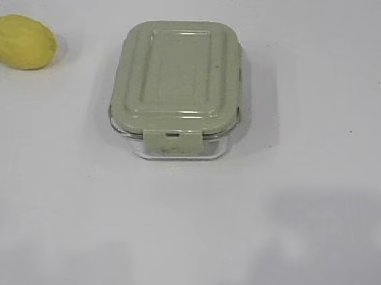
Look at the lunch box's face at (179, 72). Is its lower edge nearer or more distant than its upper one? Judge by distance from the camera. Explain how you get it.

Normal (right, down, forward): [-0.13, -0.64, -0.76]
Result: nearer

